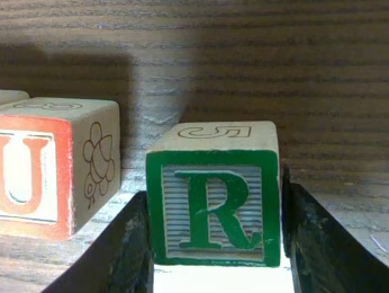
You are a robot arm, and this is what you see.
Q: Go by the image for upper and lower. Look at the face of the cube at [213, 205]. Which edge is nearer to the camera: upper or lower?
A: Upper.
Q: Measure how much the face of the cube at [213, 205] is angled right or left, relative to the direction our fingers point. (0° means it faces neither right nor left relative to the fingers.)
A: Left by 7°.
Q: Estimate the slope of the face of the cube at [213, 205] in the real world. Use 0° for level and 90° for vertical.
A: 2°.
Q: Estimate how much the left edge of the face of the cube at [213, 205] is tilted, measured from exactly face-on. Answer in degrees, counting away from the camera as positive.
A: 8
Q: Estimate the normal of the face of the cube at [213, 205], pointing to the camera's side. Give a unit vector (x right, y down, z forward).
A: x=-0.17, y=0.22, z=-0.96
